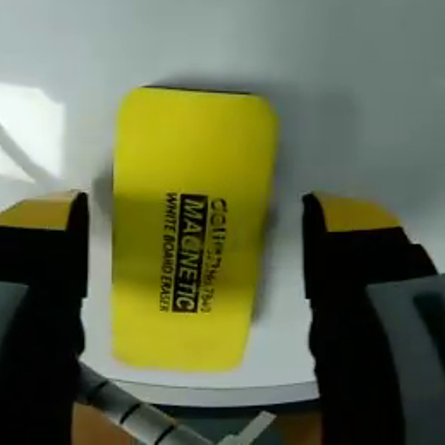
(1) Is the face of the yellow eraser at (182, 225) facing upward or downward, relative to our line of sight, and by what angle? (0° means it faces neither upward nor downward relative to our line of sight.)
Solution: Down by 21°.
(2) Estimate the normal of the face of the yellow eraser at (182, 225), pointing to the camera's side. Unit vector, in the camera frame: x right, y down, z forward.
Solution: x=0.10, y=0.35, z=-0.93
